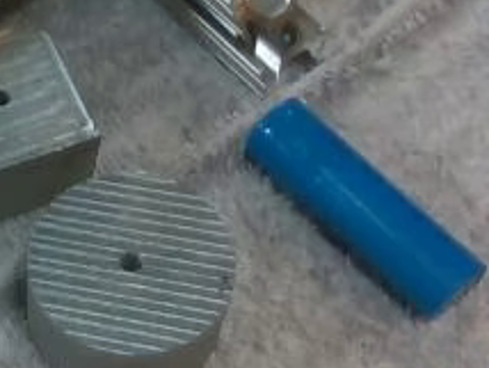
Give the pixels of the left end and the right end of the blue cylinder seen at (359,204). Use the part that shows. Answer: (263,117) and (459,296)
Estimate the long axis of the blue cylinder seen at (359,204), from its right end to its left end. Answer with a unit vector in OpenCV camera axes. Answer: (-0.67, -0.68, 0.29)
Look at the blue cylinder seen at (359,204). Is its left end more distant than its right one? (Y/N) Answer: Y
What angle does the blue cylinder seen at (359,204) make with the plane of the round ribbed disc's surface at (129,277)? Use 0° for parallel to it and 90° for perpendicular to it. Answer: 1°
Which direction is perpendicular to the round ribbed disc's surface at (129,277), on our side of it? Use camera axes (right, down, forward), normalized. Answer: (0.13, -0.48, -0.87)
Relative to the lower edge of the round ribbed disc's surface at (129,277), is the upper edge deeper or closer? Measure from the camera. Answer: Deeper
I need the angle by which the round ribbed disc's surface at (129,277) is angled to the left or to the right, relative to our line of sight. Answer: 4° right
